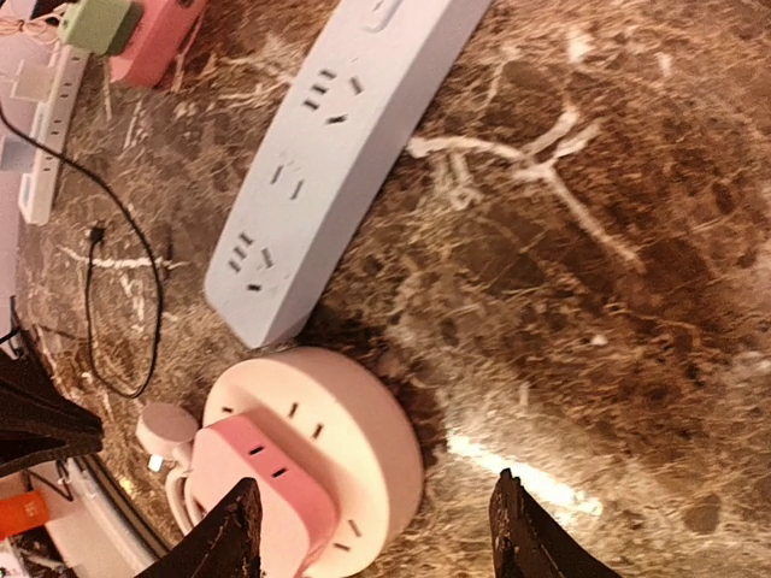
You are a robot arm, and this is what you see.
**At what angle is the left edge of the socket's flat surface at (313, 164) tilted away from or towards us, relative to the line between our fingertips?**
29° away

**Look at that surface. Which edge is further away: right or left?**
left

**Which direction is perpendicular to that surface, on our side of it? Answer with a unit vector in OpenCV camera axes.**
x=-0.47, y=0.06, z=-0.88

